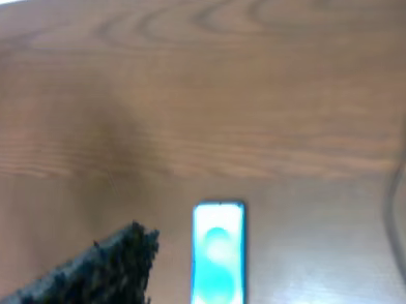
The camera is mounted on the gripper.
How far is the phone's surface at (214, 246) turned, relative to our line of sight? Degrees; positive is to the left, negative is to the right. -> 31
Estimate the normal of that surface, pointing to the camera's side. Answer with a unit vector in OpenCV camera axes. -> x=-0.55, y=-0.11, z=-0.83
